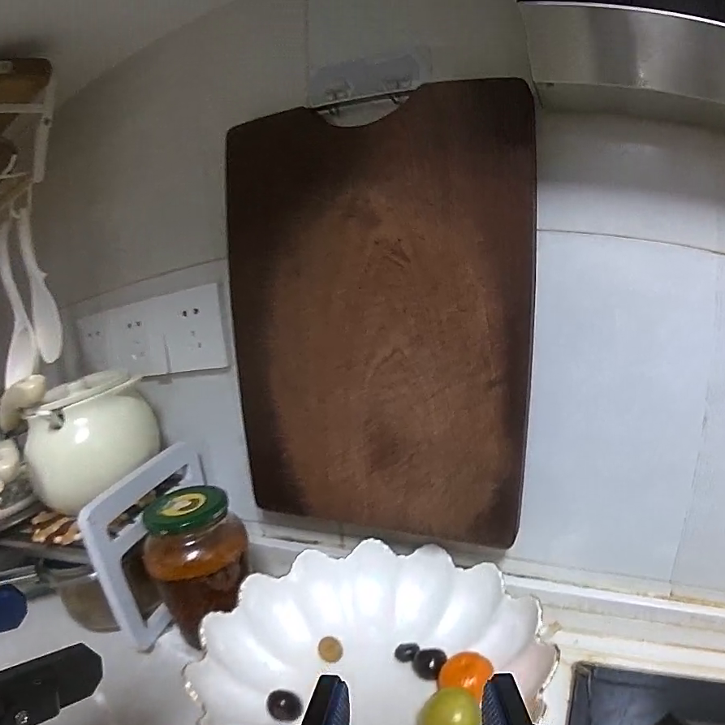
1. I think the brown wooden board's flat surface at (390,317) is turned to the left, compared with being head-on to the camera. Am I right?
yep
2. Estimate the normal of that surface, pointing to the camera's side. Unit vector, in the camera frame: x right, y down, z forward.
[-0.42, 0.17, -0.89]
